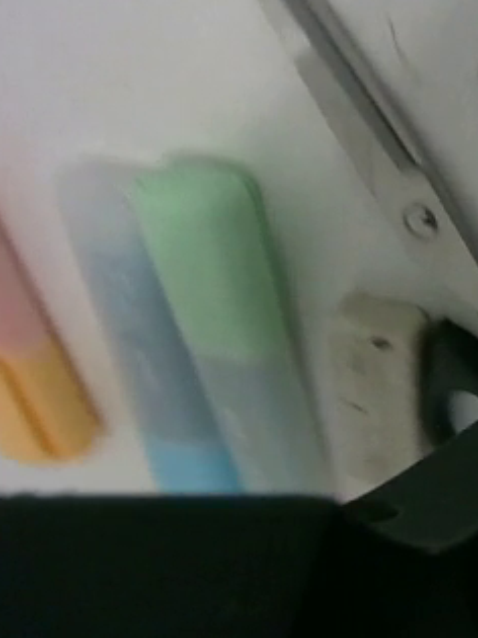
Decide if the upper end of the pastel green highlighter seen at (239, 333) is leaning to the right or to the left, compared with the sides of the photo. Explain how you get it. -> Ends: upper (188, 157); lower (289, 504)
Result: left
